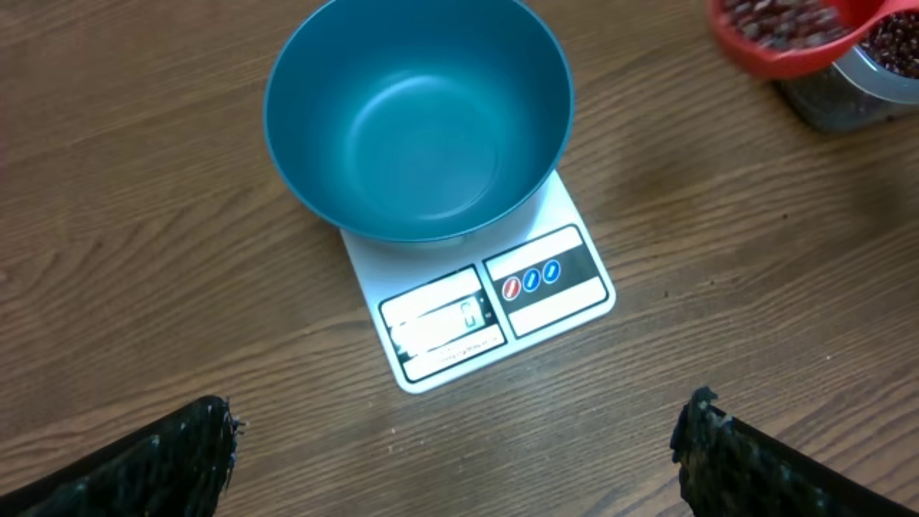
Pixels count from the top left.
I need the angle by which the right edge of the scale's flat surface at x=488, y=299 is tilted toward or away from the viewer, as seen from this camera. 5 degrees away.
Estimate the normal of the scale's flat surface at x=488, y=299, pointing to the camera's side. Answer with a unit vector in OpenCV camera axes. (0.02, -0.19, -0.98)
